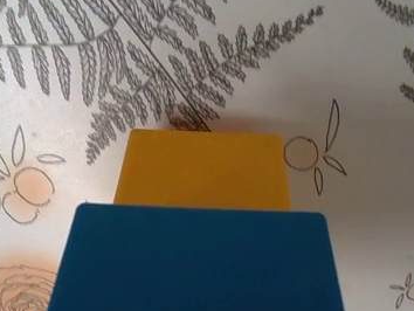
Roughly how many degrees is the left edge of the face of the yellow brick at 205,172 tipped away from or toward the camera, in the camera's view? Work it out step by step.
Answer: Normal (right, down, forward): x=0.04, y=-0.77, z=-0.63
Result: 4° toward the camera.
